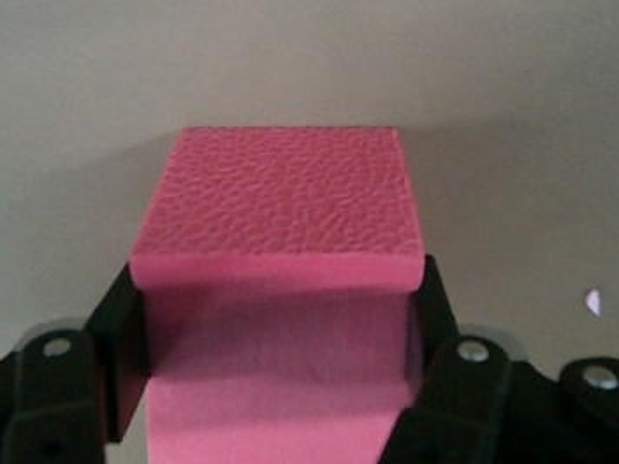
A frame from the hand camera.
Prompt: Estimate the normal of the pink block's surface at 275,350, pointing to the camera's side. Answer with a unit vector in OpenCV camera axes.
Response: (0.00, 0.49, -0.87)

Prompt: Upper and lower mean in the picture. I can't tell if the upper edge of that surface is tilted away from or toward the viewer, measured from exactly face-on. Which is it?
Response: Toward the viewer

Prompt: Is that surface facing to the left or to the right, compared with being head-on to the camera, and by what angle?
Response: 3 degrees to the left

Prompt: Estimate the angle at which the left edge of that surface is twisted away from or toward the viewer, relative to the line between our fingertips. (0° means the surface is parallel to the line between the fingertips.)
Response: 1 degree toward the viewer

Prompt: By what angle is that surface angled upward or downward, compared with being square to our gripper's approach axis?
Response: 9 degrees downward

